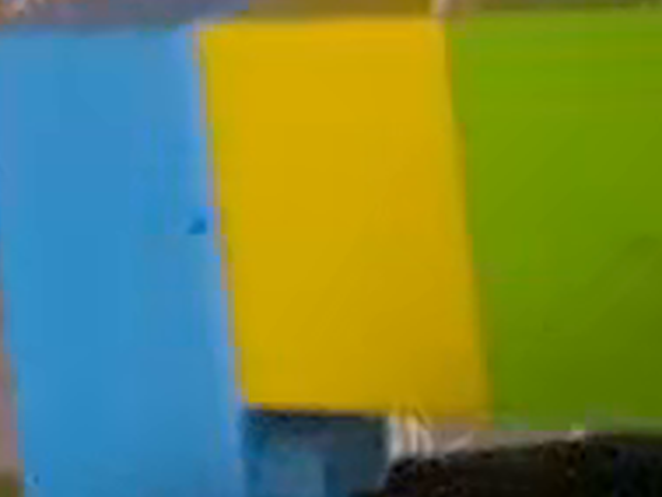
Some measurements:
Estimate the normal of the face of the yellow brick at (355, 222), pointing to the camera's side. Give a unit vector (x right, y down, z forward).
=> [-0.03, 0.21, -0.98]
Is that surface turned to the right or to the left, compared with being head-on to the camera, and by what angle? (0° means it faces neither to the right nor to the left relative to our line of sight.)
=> left by 1 degree
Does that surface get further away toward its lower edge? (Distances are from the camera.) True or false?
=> true
